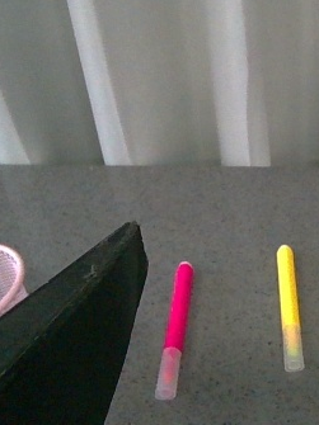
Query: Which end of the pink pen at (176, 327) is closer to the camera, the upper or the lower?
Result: The lower end.
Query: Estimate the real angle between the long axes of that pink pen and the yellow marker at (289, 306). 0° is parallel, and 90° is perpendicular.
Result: 4 degrees.
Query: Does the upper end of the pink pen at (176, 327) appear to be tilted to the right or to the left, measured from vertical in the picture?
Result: To the right.
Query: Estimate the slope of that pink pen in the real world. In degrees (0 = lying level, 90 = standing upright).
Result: 4 degrees.
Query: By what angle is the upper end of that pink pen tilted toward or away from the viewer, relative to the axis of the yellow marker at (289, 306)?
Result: Away from the viewer by 3 degrees.
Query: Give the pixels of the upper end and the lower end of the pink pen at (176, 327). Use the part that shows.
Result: (187, 262) and (165, 399)
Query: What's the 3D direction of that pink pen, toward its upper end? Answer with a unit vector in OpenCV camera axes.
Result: [0.15, -0.67, 0.73]
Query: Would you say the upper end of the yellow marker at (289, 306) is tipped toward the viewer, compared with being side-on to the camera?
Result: No.
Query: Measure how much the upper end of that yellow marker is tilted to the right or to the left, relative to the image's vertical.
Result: To the left by 5 degrees.
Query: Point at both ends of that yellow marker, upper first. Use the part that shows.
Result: (283, 245) and (295, 371)
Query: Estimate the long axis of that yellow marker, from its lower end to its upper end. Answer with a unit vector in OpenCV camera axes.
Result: [0.11, -0.71, 0.70]
